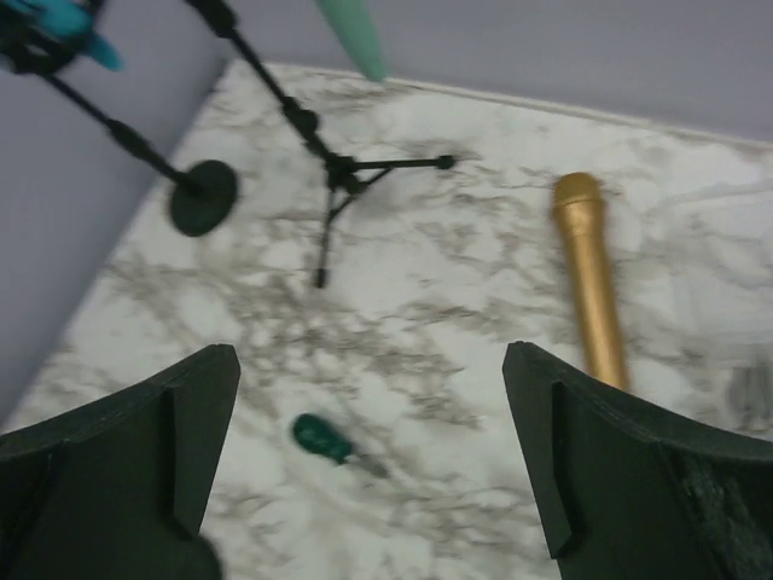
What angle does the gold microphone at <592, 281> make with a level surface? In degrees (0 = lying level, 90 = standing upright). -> 5 deg
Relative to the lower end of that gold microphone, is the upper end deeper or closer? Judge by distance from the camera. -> Deeper
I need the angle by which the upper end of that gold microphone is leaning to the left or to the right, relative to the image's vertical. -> To the left by 9 deg
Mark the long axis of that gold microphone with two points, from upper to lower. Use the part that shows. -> <573, 173> and <610, 392>
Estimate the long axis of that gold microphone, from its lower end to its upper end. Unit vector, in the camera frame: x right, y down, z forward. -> x=-0.04, y=-0.96, z=0.29
